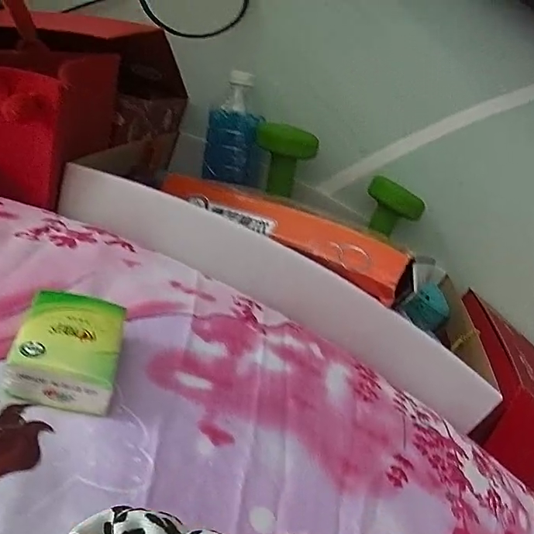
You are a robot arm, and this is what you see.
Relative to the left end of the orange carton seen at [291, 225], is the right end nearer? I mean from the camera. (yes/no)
Yes
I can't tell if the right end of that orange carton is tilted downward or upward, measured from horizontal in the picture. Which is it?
Downward
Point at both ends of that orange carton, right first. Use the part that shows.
[411, 286] and [164, 179]
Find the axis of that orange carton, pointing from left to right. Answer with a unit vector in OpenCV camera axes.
x=0.81, y=0.39, z=-0.44
